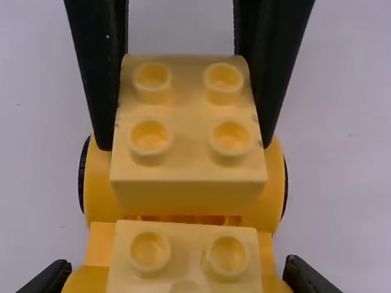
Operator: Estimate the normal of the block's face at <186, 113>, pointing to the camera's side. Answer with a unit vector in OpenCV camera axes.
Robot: x=0.09, y=-0.45, z=-0.89
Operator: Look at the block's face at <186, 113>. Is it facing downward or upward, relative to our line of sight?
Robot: up
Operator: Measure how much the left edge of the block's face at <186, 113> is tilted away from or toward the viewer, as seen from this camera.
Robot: 5° toward
